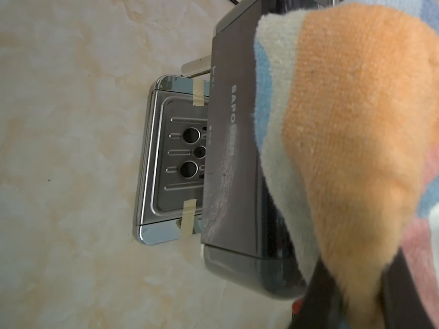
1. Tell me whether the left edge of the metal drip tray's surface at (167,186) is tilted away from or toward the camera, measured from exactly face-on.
Toward.
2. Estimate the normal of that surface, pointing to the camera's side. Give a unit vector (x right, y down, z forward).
x=0.36, y=0.00, z=-0.93
